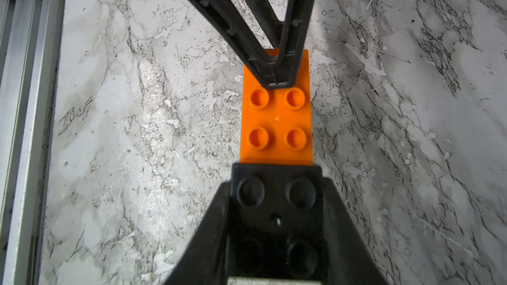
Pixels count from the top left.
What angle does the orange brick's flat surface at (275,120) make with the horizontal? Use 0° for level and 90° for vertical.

3°

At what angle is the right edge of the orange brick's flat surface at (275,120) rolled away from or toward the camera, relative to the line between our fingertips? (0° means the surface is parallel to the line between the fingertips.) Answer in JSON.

{"direction": "toward", "degrees": 3}

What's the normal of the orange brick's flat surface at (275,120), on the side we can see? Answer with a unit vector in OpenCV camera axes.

x=-0.12, y=0.00, z=-0.99

